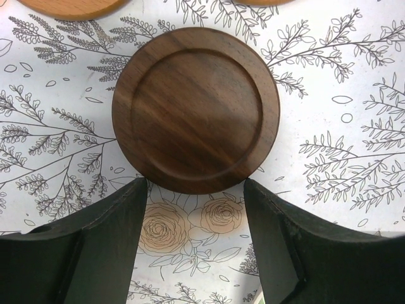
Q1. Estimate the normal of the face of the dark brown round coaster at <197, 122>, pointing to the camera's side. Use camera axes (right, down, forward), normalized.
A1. (0.03, 0.30, -0.95)

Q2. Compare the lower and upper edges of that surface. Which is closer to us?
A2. Upper

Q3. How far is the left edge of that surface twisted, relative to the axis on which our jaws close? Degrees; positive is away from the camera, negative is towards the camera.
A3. -1

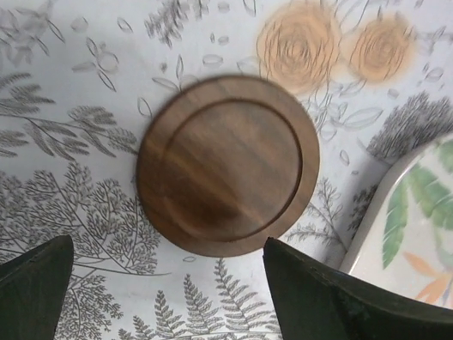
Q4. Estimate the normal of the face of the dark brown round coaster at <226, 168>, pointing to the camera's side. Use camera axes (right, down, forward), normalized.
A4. (0.31, 0.24, -0.92)

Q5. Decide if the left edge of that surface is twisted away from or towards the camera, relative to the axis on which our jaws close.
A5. Towards

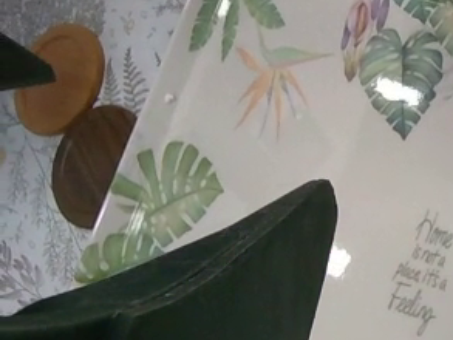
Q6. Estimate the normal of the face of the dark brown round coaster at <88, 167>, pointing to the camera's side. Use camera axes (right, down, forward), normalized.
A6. (-0.68, -0.14, -0.72)

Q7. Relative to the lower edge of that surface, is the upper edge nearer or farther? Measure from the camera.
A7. Farther

